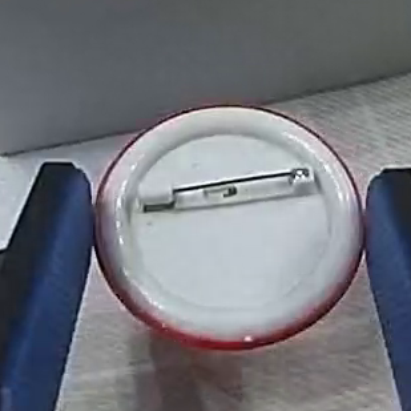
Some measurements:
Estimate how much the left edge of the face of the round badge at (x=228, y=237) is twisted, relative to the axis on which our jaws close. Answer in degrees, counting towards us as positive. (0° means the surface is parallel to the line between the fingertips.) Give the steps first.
Normal (right, down, forward): x=-0.03, y=-0.43, z=-0.90
Line between the fingertips: x=1.00, y=0.01, z=-0.01
Result: -1
